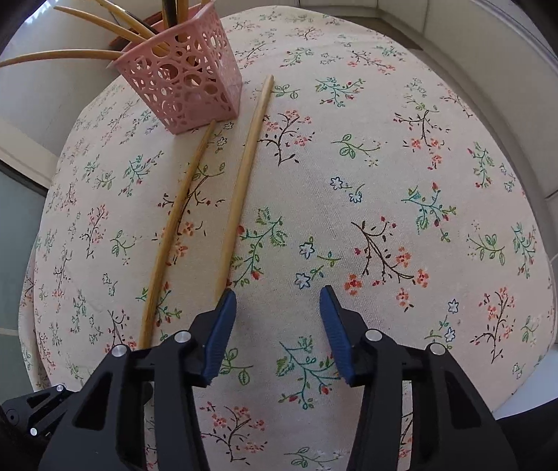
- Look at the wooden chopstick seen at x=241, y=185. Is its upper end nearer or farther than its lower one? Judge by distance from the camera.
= Farther
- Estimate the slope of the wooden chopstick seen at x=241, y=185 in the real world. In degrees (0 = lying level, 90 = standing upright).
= 0°
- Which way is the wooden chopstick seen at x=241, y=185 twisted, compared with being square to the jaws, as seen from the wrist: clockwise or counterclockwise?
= CW
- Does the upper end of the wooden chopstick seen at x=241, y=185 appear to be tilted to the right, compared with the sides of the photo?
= Yep
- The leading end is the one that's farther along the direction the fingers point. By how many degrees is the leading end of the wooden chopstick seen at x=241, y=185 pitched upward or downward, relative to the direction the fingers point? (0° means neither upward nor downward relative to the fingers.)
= Up by 61°
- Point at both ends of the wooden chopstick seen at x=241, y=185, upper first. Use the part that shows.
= x=271, y=74 and x=219, y=299
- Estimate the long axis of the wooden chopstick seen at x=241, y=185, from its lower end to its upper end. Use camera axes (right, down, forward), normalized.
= (0.14, -0.96, 0.26)
